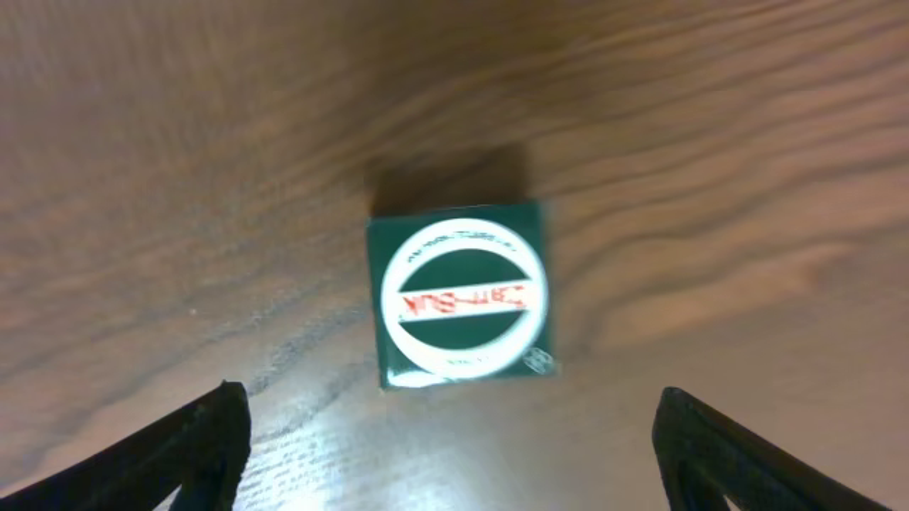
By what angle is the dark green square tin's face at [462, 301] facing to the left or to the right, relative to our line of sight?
7 degrees to the right
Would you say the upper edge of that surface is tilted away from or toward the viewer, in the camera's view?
Toward the viewer
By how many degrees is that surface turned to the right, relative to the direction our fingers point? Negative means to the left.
6
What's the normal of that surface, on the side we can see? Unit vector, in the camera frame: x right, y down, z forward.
(0.10, 0.14, -0.99)
